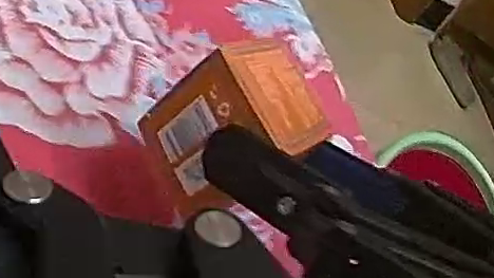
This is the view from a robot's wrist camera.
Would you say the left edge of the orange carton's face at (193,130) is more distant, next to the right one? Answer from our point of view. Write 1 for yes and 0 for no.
1
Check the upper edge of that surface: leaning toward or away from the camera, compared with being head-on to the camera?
Toward
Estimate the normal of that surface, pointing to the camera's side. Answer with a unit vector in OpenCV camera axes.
(-0.52, 0.14, -0.84)
